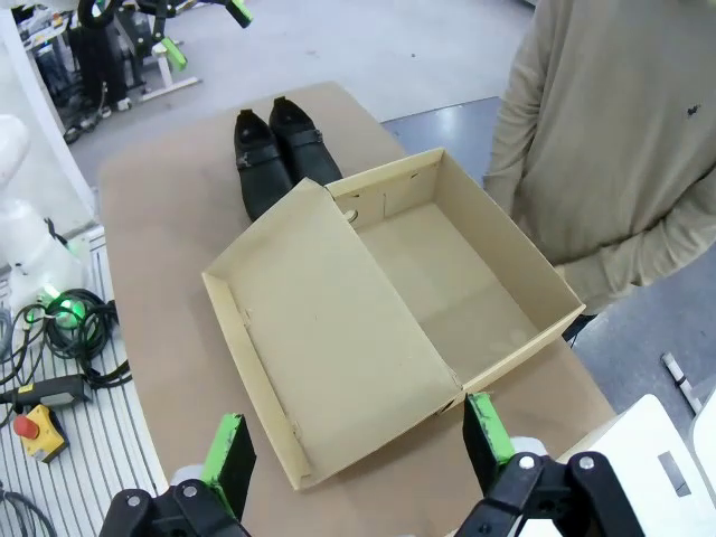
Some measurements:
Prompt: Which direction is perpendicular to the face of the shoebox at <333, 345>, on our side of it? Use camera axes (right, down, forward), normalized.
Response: x=-0.48, y=-0.24, z=-0.84

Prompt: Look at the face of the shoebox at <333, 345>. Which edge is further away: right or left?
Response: left

